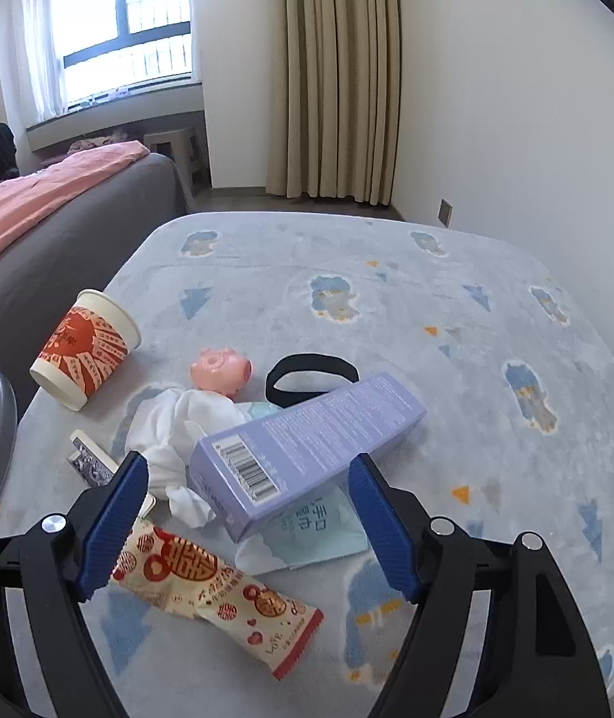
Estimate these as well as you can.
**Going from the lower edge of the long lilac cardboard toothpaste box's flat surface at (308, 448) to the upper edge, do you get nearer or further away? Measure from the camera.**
further away

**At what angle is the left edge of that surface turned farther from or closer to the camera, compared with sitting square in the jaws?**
closer by 14 deg

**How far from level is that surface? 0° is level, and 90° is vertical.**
18 deg

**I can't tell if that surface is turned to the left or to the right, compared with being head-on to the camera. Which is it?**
right

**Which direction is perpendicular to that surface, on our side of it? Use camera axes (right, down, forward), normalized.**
[0.35, -0.76, -0.55]

